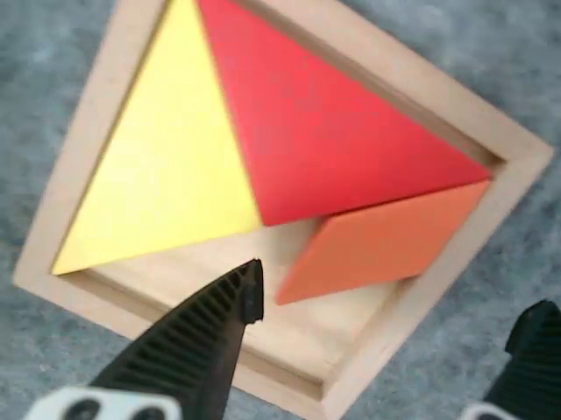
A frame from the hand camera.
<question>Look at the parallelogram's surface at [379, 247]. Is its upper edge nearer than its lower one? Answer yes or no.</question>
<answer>yes</answer>
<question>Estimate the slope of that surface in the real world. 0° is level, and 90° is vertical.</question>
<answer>2 degrees</answer>
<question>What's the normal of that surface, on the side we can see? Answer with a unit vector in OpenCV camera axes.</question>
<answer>x=0.01, y=0.35, z=-0.94</answer>
